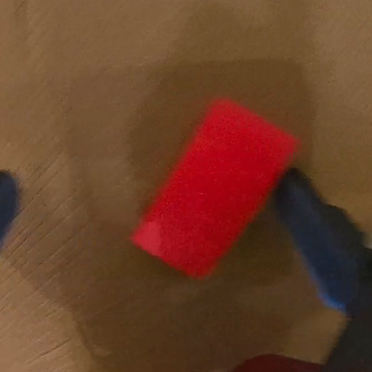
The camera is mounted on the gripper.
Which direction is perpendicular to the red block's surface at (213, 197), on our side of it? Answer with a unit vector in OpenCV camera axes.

[-0.25, 0.17, -0.95]

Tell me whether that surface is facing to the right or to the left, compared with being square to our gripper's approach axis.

Left

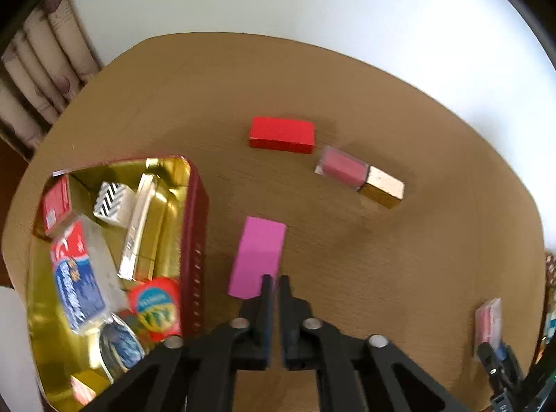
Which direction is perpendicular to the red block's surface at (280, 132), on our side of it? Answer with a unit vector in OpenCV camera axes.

[0.05, -0.36, -0.93]

